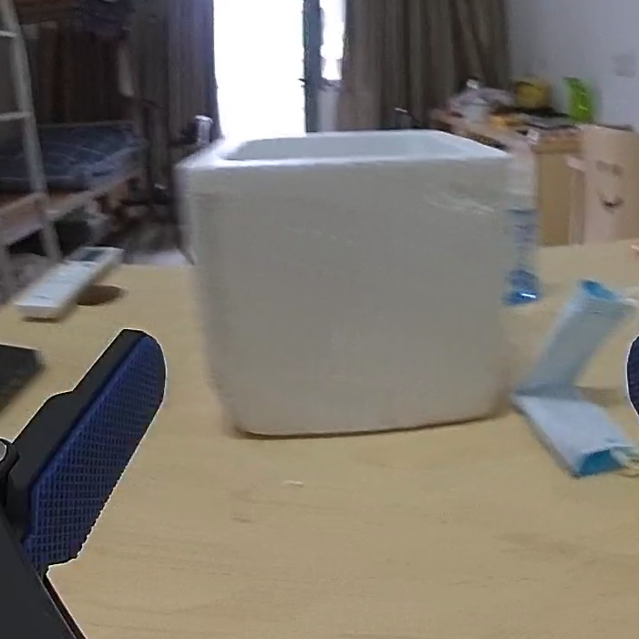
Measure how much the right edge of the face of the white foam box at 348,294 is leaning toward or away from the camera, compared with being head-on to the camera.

away by 5°

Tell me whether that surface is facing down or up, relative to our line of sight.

down

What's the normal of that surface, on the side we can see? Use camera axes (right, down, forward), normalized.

[0.03, 0.41, -0.91]

